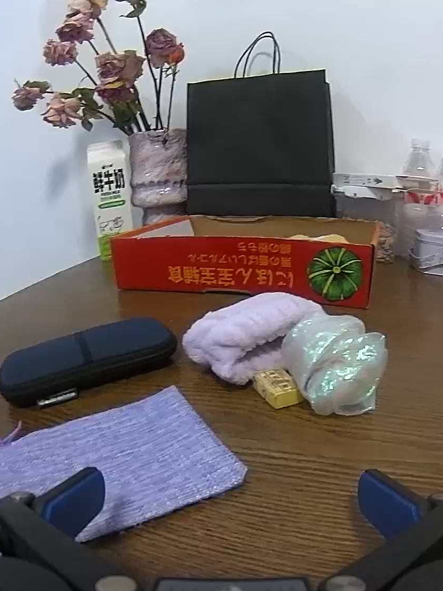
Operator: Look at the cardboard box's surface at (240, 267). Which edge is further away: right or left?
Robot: left
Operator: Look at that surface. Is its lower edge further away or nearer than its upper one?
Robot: further away
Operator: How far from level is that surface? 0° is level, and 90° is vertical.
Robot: 87 degrees
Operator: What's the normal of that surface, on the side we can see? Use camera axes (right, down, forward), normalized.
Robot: x=-0.38, y=0.34, z=-0.86
